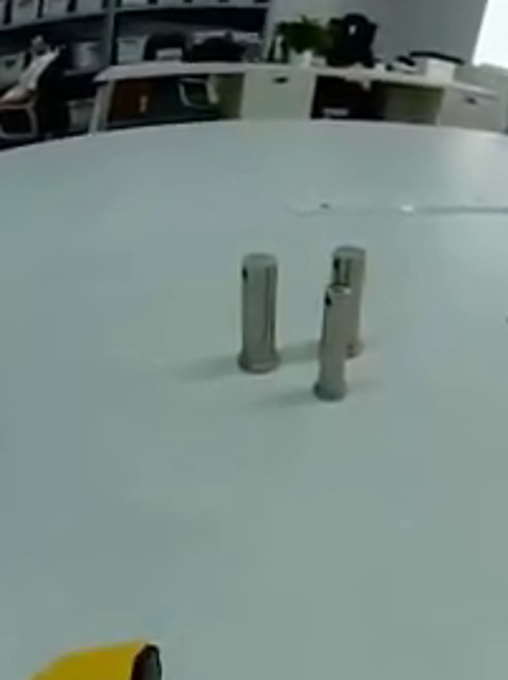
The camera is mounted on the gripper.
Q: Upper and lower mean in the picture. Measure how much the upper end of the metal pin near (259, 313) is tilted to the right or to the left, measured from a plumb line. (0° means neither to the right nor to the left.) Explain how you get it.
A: Ends: upper (261, 254); lower (259, 372)
Axis, lower to upper (right, down, forward): [-0.01, -0.85, -0.53]
Up: [-0.01, -0.85, -0.53]
Result: 0°.
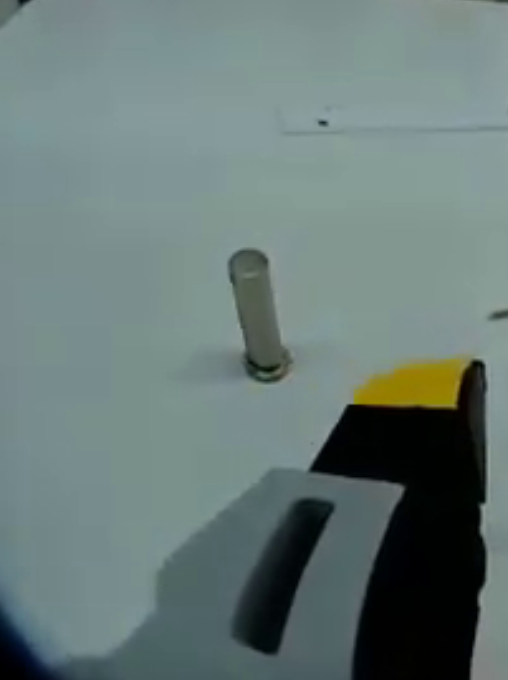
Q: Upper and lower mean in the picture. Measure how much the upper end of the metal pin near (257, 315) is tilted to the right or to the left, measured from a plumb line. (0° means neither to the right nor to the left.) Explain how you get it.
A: Ends: upper (246, 248); lower (272, 381)
Axis, lower to upper (right, down, forward): [-0.13, -0.69, -0.71]
Up: [-0.12, -0.67, -0.73]
Result: 0°.
